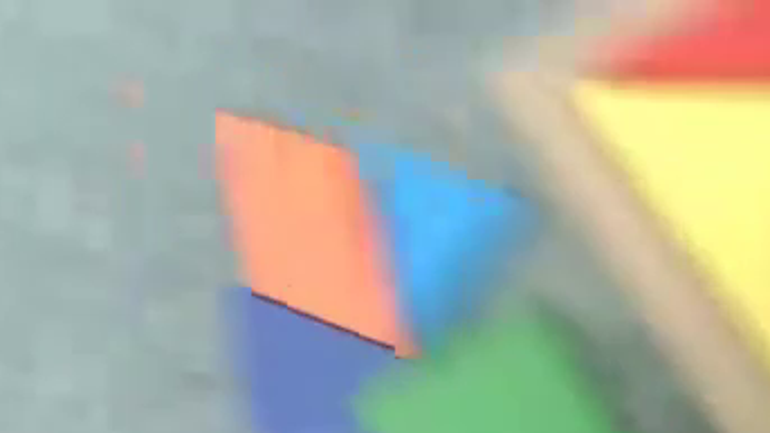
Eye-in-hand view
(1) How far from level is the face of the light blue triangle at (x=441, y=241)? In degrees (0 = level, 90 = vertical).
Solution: 1 deg
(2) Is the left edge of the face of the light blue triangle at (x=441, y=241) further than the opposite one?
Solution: Yes
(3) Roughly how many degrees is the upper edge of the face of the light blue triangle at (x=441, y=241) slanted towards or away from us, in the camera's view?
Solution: 29 deg away
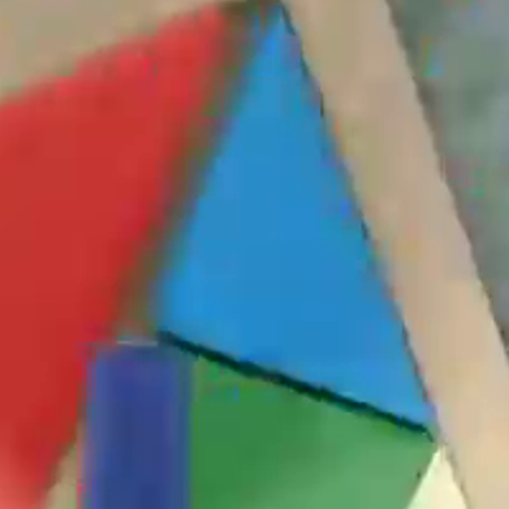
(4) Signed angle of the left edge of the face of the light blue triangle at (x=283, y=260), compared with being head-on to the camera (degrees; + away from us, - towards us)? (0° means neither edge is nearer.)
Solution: -3
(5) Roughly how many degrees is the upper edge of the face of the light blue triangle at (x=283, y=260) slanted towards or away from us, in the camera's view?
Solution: 13 deg towards
